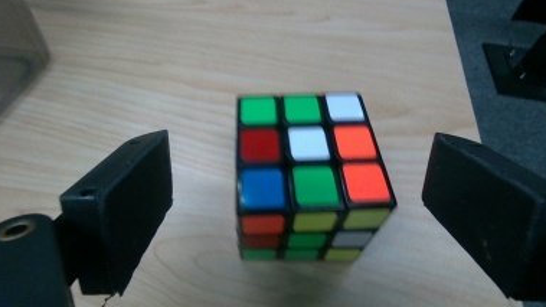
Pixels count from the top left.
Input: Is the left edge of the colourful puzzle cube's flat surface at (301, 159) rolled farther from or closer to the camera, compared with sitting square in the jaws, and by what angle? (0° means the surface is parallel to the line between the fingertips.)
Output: 0°
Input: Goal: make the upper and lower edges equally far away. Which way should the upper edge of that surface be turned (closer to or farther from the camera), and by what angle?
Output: Turn it closer to the camera by 33°
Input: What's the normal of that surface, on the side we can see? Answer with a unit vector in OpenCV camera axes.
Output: [0.02, -0.56, -0.83]
